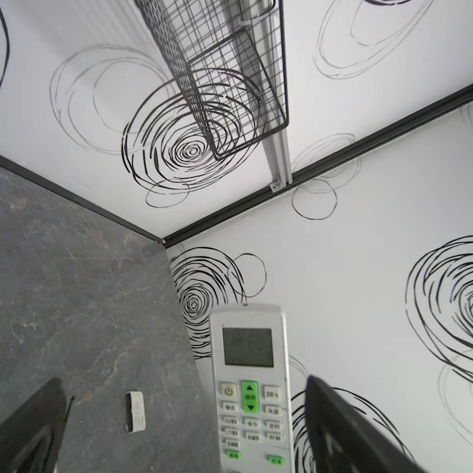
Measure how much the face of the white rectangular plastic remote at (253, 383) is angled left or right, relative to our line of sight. Left by 5°
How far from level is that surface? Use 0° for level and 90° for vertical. 89°
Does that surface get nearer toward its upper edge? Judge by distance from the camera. Yep
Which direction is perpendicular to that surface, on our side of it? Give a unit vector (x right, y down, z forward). (-0.11, 0.09, -0.99)
